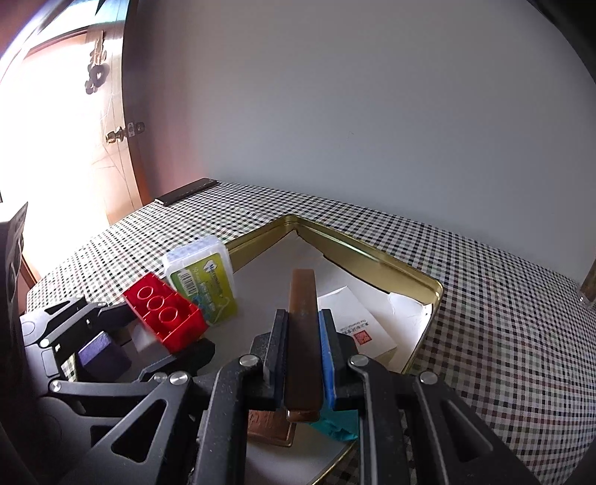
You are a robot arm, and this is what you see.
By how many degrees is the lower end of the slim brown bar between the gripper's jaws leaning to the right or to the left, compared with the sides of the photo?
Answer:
Left by 1°.
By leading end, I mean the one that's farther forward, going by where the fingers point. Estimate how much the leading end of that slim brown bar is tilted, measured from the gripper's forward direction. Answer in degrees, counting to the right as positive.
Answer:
1
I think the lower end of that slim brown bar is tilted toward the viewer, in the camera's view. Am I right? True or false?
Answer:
True.
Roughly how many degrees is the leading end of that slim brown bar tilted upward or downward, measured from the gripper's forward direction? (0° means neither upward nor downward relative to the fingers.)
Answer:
Up by 22°.
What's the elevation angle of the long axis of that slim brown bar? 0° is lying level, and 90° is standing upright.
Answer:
0°.
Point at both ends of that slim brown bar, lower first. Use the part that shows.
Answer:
<302, 421> and <304, 269>
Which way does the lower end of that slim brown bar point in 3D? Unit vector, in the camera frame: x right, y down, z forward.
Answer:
(-0.03, 0.55, -0.84)
